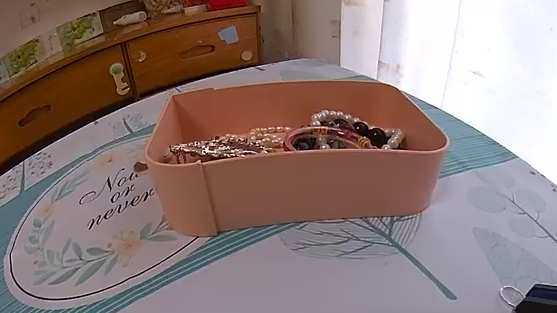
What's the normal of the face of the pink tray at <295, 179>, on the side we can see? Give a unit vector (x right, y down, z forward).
x=0.11, y=0.49, z=-0.86
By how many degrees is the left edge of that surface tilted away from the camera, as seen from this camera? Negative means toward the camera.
-10
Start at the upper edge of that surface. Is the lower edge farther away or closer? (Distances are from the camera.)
farther away
